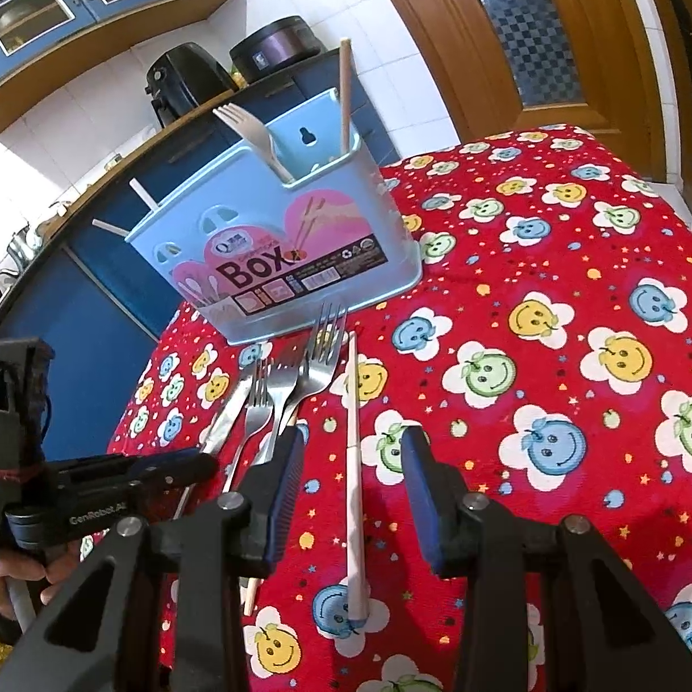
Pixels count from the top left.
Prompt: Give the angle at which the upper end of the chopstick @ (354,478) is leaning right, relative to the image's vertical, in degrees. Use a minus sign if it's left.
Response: -1

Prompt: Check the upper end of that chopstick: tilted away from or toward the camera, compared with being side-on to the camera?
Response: away from the camera

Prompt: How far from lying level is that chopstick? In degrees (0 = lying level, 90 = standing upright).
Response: 0 degrees

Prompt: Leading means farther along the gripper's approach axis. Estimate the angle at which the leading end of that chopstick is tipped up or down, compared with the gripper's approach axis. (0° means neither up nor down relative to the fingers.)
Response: 31 degrees up

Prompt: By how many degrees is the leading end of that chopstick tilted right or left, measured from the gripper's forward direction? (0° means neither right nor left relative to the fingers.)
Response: 1 degree left

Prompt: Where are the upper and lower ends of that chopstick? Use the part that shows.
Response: (351,330) and (356,623)

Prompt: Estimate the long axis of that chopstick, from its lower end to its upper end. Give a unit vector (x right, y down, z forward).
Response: [0.00, -0.72, 0.70]

